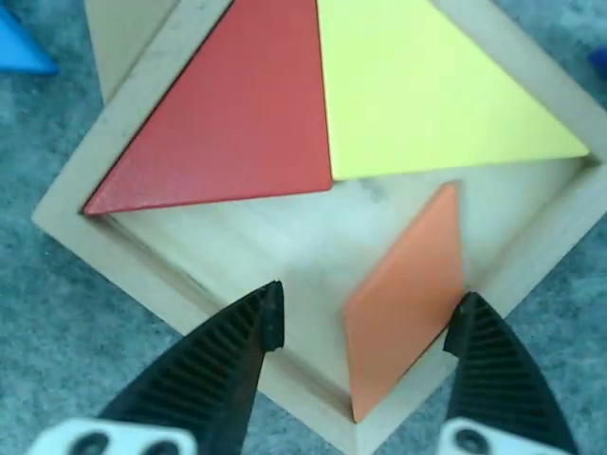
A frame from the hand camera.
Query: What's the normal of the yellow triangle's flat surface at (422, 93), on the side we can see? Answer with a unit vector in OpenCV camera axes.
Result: x=-0.01, y=0.18, z=-0.98
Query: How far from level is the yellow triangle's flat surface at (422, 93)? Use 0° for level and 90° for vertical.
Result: 2°
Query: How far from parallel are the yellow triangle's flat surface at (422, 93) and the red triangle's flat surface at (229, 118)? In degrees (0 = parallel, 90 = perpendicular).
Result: 2°
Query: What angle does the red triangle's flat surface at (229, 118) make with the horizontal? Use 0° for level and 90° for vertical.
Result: 2°
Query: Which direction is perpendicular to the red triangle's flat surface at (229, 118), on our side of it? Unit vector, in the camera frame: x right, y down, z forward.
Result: x=-0.04, y=0.15, z=-0.99
